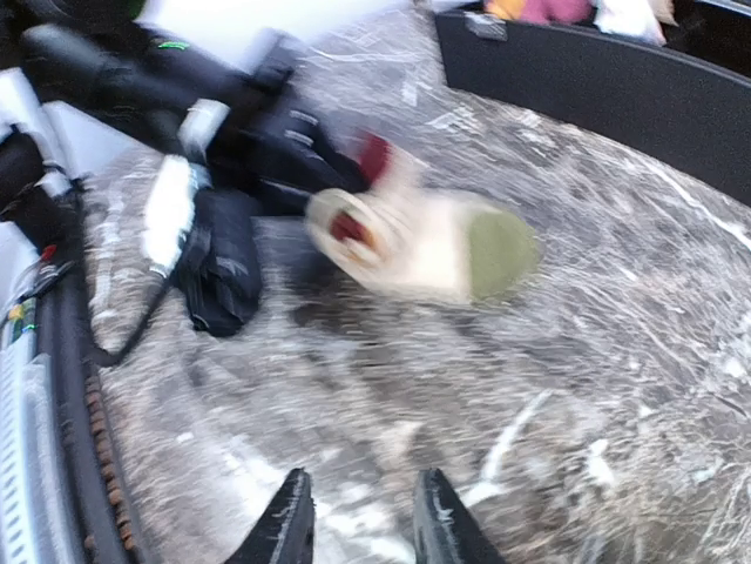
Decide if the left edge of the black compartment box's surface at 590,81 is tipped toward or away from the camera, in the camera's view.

Away

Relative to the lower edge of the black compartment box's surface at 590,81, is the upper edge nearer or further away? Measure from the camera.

Nearer

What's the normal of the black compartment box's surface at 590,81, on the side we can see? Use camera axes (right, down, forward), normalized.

x=-0.76, y=0.60, z=-0.25

